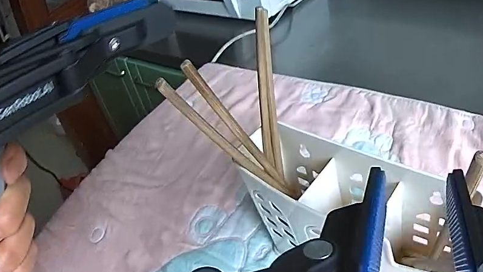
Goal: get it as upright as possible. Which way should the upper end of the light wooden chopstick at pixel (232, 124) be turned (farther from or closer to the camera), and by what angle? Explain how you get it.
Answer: Ends: upper (184, 61); lower (284, 183)
Axis, lower to upper (right, down, forward): x=-0.49, y=-0.57, z=-0.66
Up: x=-0.24, y=-0.75, z=-0.62
Result: turn it farther from the camera by 5 degrees
